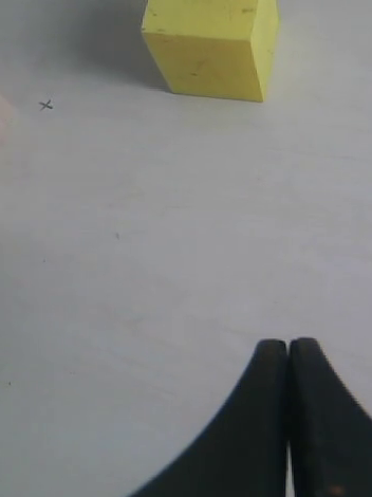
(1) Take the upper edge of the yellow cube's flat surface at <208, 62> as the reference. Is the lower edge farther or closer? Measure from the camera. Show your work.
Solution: Normal (right, down, forward): (-0.20, 0.95, -0.22)
Result: Farther.
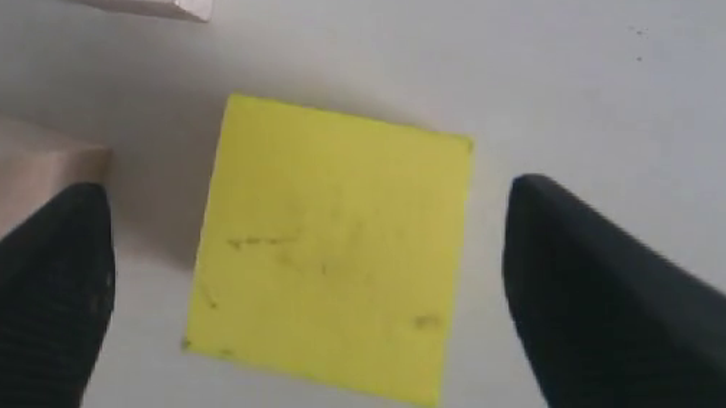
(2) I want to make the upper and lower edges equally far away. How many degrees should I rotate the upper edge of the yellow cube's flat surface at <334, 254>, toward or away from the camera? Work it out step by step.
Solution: Normal (right, down, forward): (-0.01, 0.07, -1.00)
Result: Turn it away from the camera by 8°.
